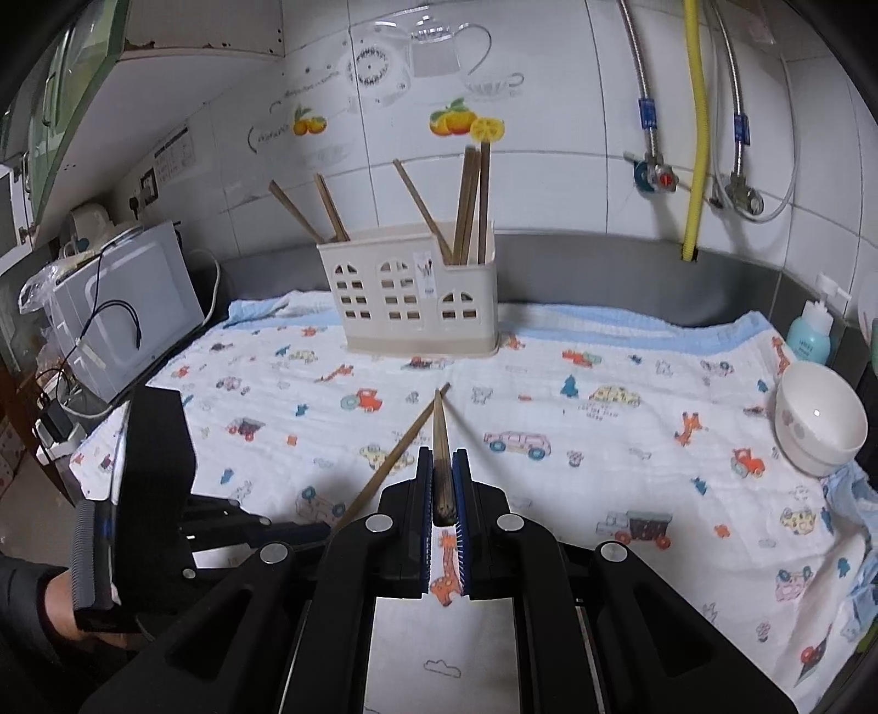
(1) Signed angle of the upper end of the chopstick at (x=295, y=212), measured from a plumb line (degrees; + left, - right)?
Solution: 26
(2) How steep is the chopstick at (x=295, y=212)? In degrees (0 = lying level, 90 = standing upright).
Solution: 64 deg
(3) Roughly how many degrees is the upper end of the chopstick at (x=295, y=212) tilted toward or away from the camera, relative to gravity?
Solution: toward the camera by 1 deg
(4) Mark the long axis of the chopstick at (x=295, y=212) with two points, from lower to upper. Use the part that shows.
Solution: (x=322, y=243) and (x=269, y=182)
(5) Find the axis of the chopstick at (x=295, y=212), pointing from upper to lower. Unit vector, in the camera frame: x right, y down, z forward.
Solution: [0.50, 0.60, 0.62]
